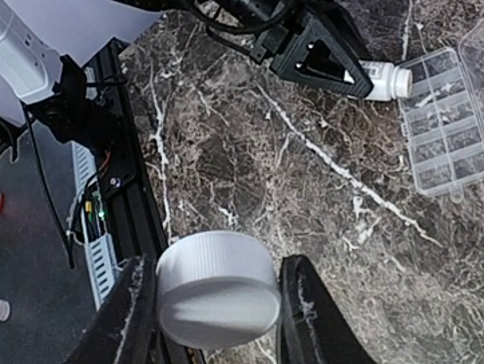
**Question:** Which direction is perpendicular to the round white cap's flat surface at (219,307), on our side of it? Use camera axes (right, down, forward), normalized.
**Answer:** [0.10, 0.54, -0.83]

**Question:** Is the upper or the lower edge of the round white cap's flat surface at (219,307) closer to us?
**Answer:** Upper.

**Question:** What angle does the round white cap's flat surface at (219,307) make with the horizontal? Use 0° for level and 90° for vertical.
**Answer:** 65°.

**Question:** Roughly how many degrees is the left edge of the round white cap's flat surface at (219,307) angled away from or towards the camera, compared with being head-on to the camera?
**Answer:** Towards by 5°.

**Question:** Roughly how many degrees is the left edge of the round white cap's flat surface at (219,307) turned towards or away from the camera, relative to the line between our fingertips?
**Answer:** Towards by 3°.

